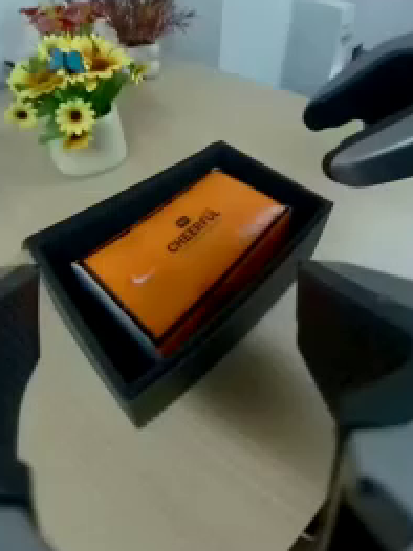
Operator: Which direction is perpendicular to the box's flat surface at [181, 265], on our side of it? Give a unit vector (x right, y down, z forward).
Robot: [0.06, -0.52, -0.85]
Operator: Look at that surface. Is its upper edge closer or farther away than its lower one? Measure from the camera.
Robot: farther away
